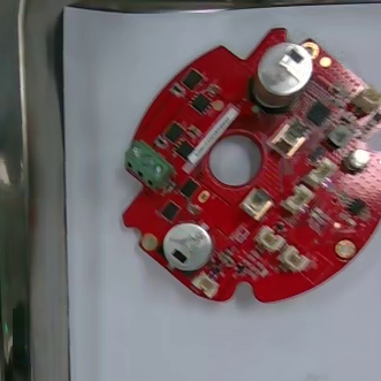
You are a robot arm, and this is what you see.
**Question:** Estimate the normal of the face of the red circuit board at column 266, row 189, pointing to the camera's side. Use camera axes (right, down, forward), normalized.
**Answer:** [0.00, -0.13, -0.99]

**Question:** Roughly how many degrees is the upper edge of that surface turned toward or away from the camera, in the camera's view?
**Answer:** 7 degrees away from the camera

